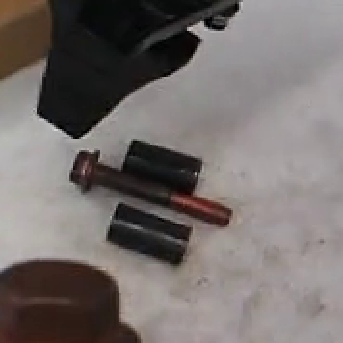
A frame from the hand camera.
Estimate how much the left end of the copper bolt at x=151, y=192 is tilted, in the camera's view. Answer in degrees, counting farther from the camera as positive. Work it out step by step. Ends: left x=72, y=166; right x=231, y=219
Axis, right to left (right, down, forward): (-0.95, -0.32, -0.01)
Result: 0
